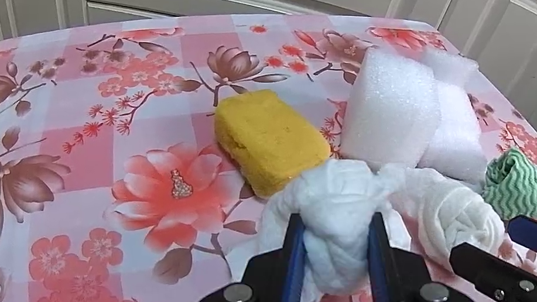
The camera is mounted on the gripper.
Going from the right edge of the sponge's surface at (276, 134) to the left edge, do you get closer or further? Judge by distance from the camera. closer
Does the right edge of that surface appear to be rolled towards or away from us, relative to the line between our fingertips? away
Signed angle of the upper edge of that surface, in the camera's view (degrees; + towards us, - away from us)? -44
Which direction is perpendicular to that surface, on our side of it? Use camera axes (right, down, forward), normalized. x=0.19, y=-0.65, z=-0.74
